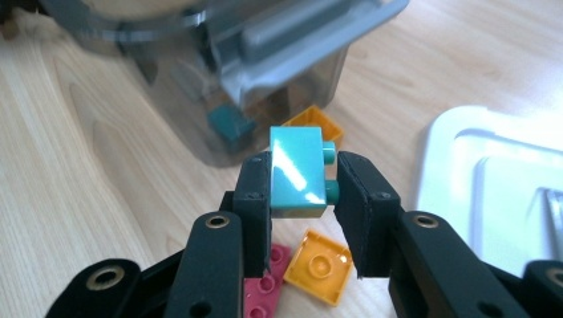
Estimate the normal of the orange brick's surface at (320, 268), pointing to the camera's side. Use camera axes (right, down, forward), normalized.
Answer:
[0.00, -0.52, -0.86]
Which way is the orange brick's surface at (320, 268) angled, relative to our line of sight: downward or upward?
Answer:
upward
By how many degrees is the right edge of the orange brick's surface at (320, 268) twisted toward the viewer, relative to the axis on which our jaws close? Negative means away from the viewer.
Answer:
0
